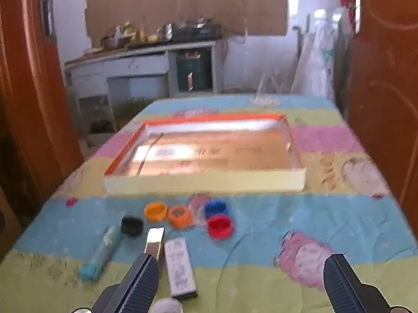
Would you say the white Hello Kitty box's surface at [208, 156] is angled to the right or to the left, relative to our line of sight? To the left.
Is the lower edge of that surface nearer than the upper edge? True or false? True.
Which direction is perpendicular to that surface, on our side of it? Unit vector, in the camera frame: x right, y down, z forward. [-0.09, -0.88, -0.46]
